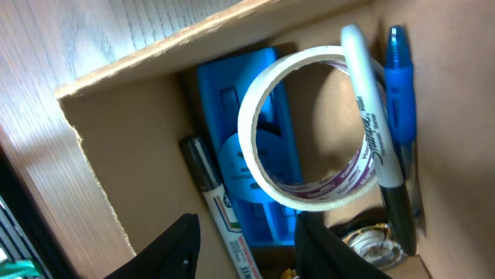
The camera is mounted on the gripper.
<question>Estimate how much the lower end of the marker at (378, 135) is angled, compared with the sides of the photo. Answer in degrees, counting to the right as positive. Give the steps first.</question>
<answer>Ends: lower (410, 255); upper (347, 25)
Result: 15</answer>
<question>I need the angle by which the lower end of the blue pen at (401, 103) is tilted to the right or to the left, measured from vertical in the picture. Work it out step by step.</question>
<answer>Ends: lower (406, 178); upper (395, 25)
Result: 4 degrees right</answer>
